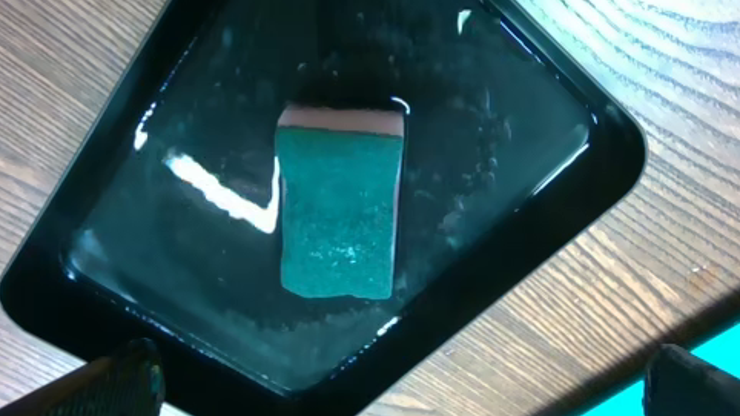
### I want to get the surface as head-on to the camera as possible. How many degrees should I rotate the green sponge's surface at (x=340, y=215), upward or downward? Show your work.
Normal (right, down, forward): [-0.04, 0.50, -0.86]
Result: turn it upward by 31 degrees

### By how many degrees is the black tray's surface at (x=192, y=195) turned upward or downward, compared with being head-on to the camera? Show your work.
Normal (right, down, forward): [-0.07, 0.49, -0.87]
Result: downward by 30 degrees

